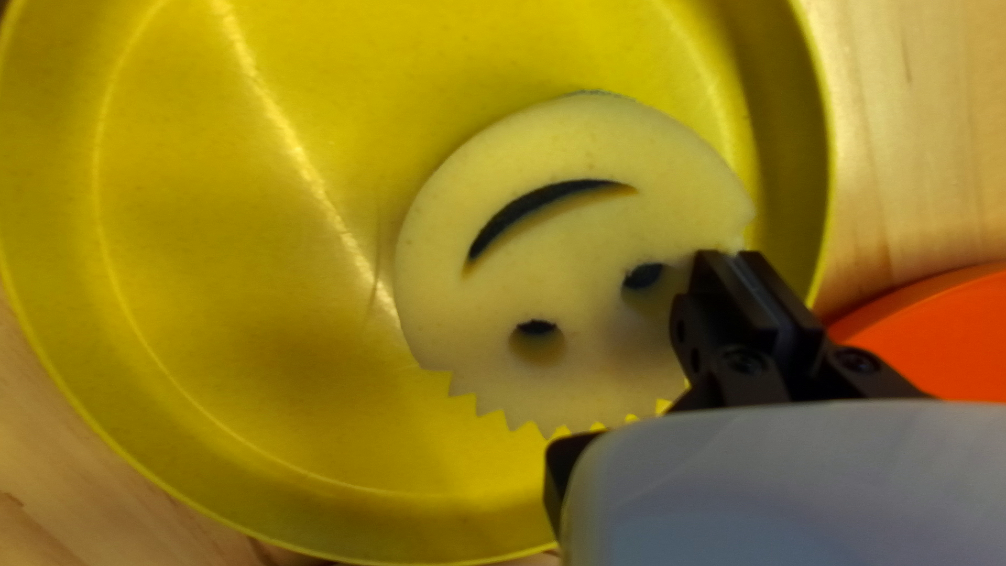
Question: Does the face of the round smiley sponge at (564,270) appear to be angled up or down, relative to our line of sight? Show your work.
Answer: Normal (right, down, forward): (0.00, 0.43, -0.90)
Result: Down.

